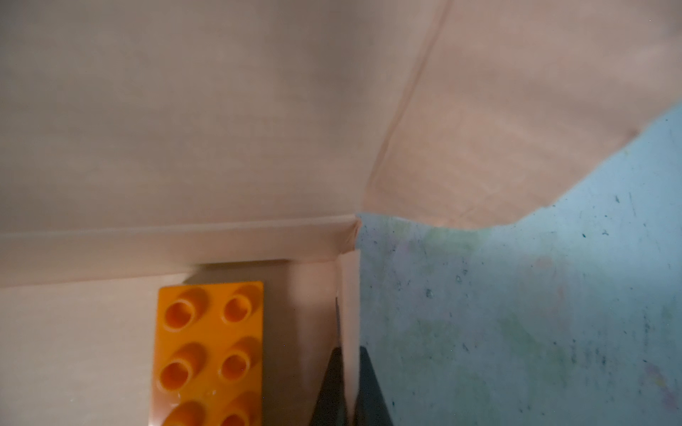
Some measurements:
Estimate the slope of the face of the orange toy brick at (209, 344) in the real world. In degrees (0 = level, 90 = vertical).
2 degrees.
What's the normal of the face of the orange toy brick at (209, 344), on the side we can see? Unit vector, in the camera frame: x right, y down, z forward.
[0.18, -0.27, -0.95]
